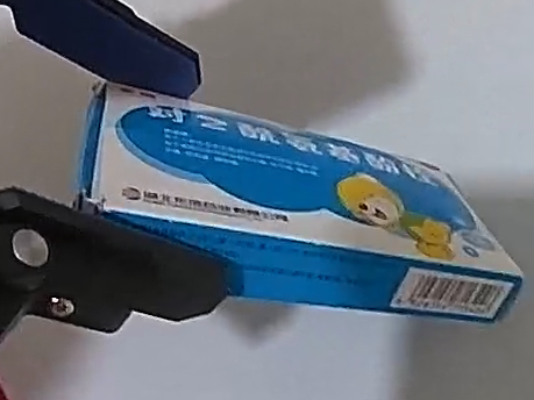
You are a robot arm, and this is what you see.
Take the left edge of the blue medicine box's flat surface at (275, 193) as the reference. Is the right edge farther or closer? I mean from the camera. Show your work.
Normal (right, down, forward): x=0.32, y=-0.80, z=-0.51
Result: farther
